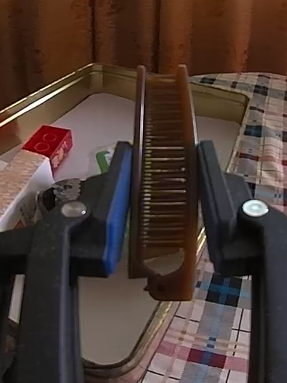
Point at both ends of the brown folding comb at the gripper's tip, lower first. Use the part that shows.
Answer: 163,301 and 165,65
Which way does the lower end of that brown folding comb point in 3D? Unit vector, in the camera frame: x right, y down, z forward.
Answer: [-0.04, 0.95, -0.30]
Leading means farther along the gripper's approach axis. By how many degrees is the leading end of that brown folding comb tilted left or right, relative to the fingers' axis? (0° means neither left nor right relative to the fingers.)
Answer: 1 deg right
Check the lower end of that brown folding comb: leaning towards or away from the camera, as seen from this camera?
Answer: Towards
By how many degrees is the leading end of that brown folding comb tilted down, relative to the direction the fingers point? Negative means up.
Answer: -35
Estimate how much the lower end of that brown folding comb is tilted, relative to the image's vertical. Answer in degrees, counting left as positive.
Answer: 0
